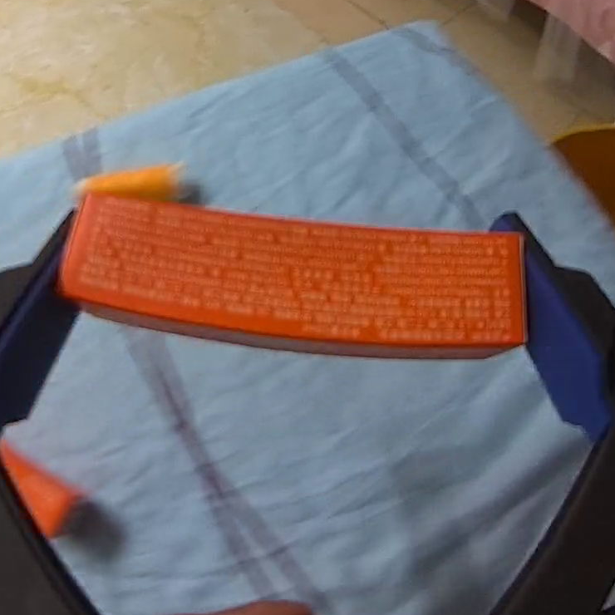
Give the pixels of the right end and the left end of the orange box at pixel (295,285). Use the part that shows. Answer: (528,299) and (64,244)
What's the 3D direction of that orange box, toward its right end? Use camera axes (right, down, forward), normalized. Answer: (0.99, 0.12, 0.05)
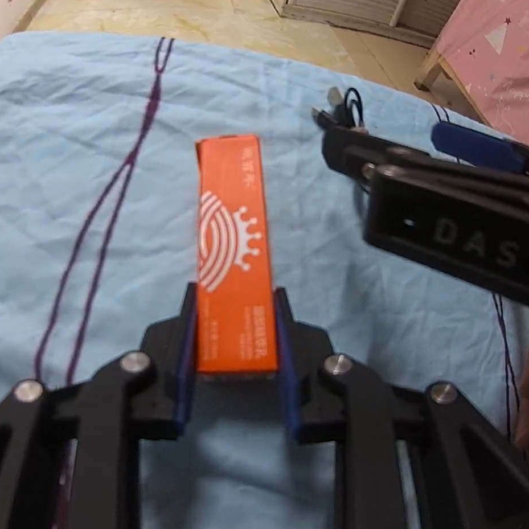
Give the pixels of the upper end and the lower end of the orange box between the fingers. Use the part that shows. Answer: (233,135) and (236,374)
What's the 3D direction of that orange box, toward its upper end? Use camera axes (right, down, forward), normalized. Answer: (-0.05, -0.93, 0.36)
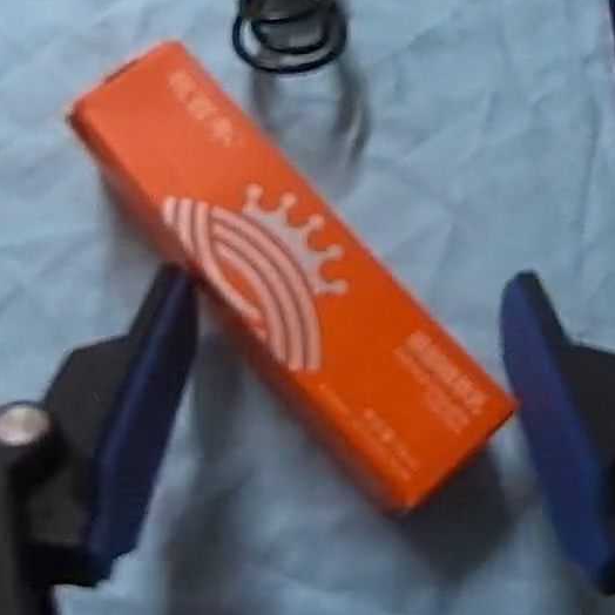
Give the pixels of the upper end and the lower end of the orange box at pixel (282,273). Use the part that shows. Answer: (117,67) and (457,470)
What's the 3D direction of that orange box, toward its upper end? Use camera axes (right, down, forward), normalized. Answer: (-0.63, -0.75, 0.19)
